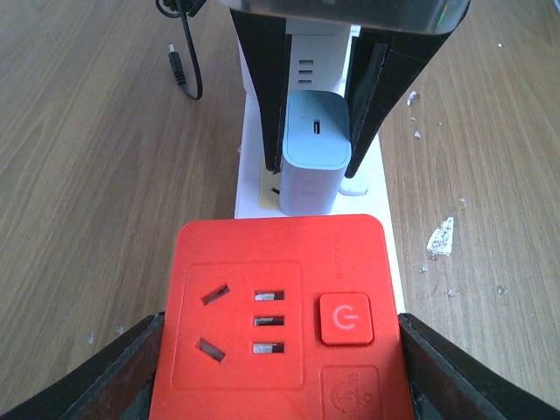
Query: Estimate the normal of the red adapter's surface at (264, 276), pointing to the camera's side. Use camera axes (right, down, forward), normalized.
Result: (-0.06, -0.47, -0.88)
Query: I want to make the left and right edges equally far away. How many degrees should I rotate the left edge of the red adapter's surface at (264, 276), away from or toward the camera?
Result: Turn it 6 degrees toward the camera.
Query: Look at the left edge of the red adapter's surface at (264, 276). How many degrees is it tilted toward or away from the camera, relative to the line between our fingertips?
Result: 3 degrees away.
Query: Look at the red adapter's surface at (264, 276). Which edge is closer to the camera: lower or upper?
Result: Lower.
